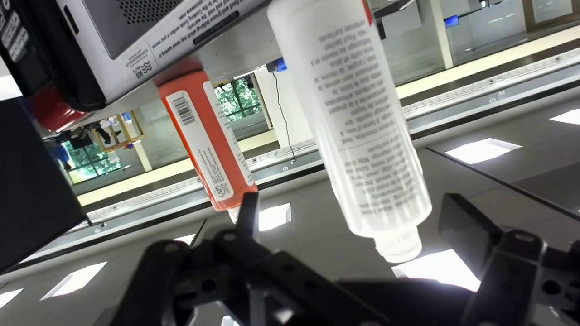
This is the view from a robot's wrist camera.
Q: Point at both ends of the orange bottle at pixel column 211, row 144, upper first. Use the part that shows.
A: column 178, row 77 and column 242, row 206
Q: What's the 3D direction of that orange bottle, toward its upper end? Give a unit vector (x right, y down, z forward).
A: x=-0.39, y=-0.89, z=-0.23
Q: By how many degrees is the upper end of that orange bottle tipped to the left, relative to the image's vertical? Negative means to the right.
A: 26
